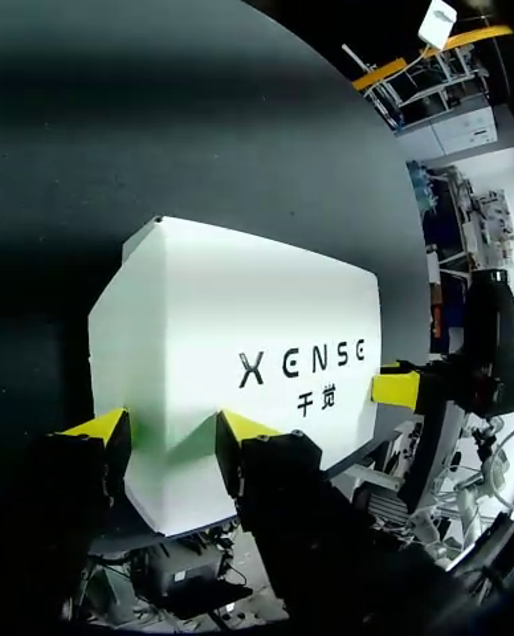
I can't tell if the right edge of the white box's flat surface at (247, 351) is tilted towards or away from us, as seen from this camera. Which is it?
Away
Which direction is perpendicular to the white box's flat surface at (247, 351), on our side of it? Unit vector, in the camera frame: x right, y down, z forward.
x=0.68, y=-0.04, z=-0.73
